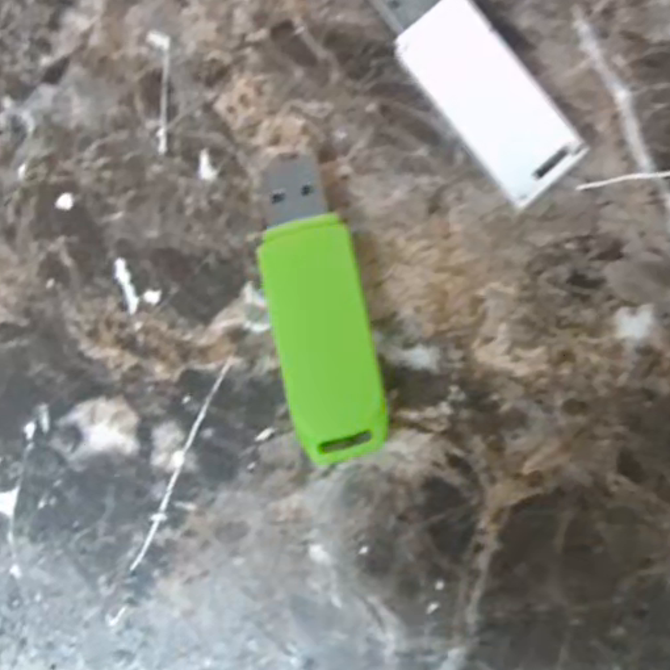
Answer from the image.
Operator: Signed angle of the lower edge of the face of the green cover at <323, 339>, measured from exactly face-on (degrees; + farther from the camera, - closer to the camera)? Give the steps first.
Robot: Normal (right, down, forward): x=-0.14, y=-0.02, z=-0.99
Result: -1
